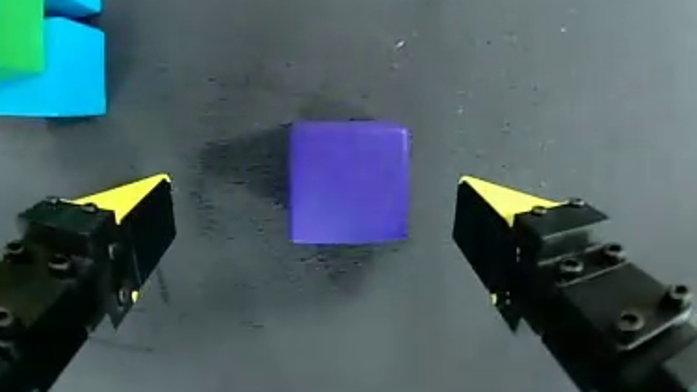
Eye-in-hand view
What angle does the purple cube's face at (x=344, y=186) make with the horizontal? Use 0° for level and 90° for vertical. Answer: 1 degree.
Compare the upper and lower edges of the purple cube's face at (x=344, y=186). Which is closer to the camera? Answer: Upper.
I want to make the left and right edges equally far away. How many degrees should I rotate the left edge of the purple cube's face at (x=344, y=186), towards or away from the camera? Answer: Turn it 5 degrees away from the camera.
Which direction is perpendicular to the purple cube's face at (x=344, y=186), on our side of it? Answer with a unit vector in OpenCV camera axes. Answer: [0.10, 0.25, -0.96]
